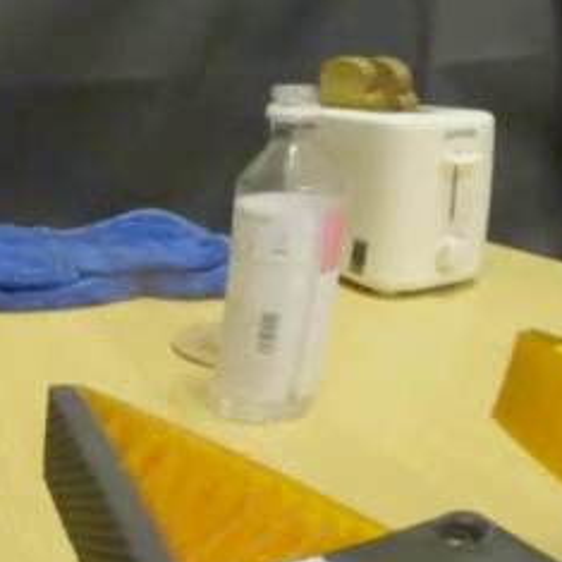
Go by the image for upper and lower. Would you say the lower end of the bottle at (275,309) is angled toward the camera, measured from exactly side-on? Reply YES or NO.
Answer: NO
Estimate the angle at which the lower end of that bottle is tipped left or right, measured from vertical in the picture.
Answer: 8 degrees left
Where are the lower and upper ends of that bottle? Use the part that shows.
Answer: (255,424) and (287,192)
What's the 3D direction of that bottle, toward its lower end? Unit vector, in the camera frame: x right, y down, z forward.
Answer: [-0.07, 0.95, 0.29]
